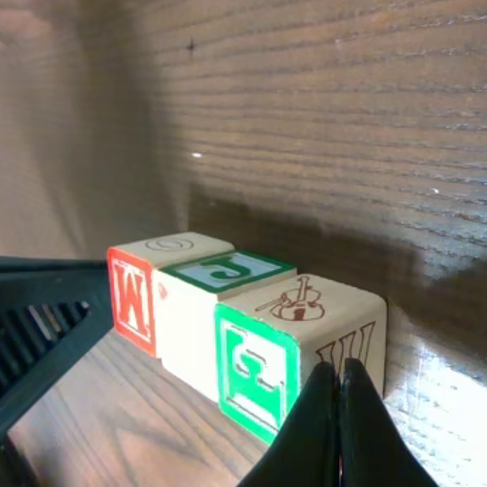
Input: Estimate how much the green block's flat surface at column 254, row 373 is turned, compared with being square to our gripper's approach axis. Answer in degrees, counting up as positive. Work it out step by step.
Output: Normal (right, down, forward): (-0.78, 0.16, -0.61)
Fingers: (0.17, -0.44, 0.88)
Result: 13
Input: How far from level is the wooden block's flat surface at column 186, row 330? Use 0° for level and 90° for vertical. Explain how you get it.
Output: Normal (right, down, forward): (-0.78, 0.15, -0.60)
Up: (-0.79, 0.17, -0.59)
Result: 2 degrees.
